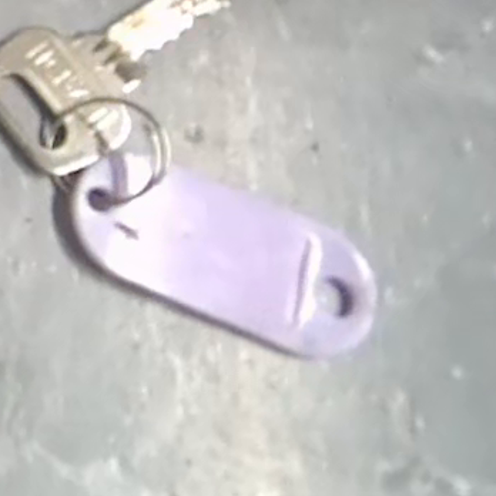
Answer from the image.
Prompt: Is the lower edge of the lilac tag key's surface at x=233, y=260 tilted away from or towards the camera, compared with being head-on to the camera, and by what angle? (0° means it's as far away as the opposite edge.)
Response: 7 degrees towards

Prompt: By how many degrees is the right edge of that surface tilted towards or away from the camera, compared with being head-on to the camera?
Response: 31 degrees away

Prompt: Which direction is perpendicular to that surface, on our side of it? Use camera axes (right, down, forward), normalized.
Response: [0.53, -0.12, -0.84]

